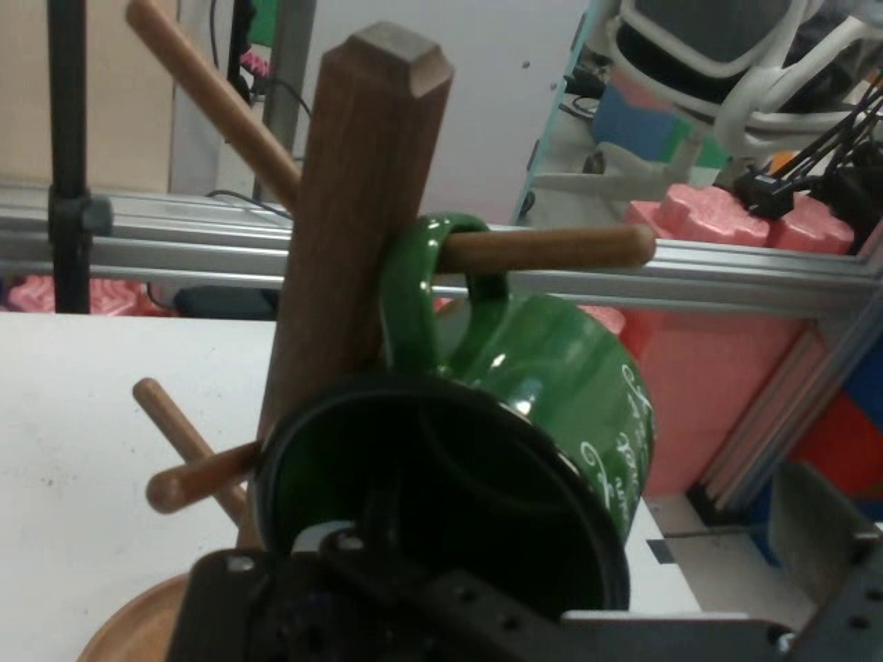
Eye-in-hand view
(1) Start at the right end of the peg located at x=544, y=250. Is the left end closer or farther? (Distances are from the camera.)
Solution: Farther
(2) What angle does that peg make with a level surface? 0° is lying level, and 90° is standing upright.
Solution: 35°
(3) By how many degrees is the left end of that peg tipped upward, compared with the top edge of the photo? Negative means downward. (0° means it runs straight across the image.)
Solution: -2
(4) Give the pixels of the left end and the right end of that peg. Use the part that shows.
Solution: x=438, y=254 and x=654, y=245
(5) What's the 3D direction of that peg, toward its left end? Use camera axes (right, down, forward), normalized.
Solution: [-0.85, -0.01, 0.53]
